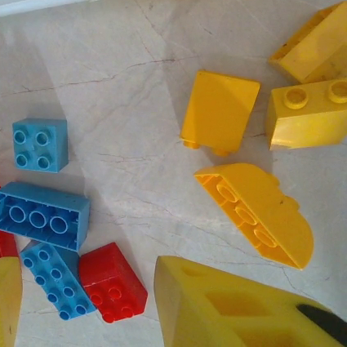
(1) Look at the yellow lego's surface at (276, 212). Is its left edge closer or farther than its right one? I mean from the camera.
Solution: closer
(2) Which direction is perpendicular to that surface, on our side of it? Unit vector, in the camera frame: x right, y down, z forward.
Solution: (0.37, -0.04, -0.93)
